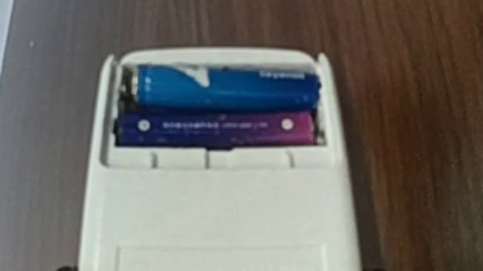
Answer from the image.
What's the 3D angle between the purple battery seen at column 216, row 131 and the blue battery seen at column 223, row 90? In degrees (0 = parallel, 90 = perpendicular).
2 degrees.
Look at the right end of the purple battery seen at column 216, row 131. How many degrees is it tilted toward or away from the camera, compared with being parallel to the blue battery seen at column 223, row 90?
Away by 1 degree.
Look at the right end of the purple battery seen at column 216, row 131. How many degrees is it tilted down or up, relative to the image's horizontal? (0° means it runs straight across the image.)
0 degrees.
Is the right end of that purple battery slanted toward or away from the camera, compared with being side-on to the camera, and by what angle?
Away by 3 degrees.
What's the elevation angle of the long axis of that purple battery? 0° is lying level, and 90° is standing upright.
58 degrees.
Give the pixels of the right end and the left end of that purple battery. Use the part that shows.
column 315, row 129 and column 117, row 131
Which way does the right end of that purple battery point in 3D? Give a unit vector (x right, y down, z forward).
(1.00, -0.01, 0.09)
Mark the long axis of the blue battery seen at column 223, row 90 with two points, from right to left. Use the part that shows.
column 318, row 92 and column 127, row 87
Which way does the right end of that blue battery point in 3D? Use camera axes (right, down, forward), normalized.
(1.00, 0.02, 0.08)
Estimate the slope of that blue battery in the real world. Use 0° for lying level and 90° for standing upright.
58 degrees.
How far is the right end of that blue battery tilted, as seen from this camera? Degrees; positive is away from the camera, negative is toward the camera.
3
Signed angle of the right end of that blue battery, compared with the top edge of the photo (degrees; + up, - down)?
-1
